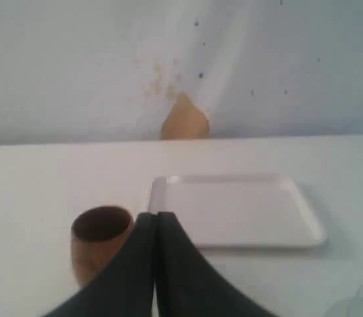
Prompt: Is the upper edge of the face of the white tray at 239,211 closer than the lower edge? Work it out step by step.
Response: Normal (right, down, forward): x=-0.03, y=-0.90, z=-0.43
Result: no

